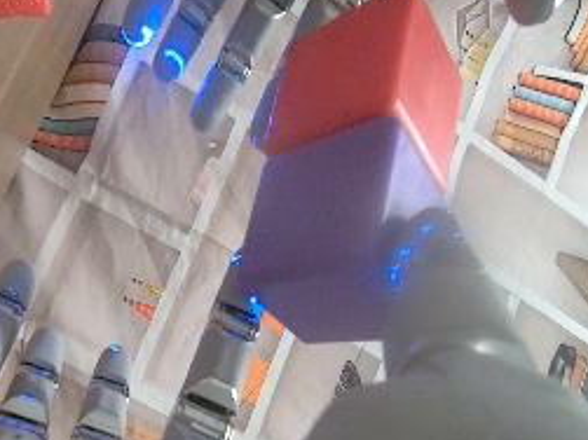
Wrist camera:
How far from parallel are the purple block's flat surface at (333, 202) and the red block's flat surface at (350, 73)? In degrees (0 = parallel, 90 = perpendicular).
1 deg
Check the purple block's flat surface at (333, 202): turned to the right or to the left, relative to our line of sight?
to the left
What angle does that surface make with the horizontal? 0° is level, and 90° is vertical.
32 deg
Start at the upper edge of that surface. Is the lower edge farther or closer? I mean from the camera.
closer
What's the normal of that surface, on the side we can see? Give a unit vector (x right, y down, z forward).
(-0.48, -0.55, -0.68)
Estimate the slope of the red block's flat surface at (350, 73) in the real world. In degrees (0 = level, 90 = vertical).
32 deg
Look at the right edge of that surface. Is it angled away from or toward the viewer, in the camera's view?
toward the viewer
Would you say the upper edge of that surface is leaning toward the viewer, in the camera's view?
no
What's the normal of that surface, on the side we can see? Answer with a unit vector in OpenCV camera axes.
(-0.47, -0.57, -0.68)
